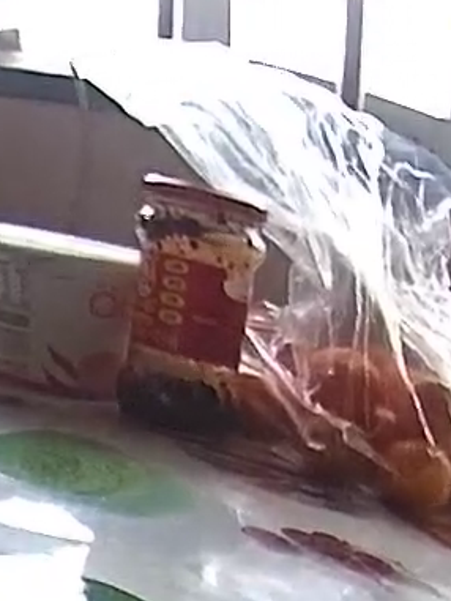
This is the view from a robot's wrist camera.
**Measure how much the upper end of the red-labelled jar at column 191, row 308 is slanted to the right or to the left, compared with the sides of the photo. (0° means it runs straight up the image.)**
right by 7 deg

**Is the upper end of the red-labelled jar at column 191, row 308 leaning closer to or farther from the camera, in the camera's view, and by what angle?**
closer by 5 deg

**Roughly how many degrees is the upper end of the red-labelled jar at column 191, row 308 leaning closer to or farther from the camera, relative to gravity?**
0 deg

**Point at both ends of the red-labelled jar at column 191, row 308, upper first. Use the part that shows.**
column 204, row 184 and column 173, row 432

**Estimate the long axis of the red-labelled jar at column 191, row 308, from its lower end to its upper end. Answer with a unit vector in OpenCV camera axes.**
[0.20, -0.98, -0.08]

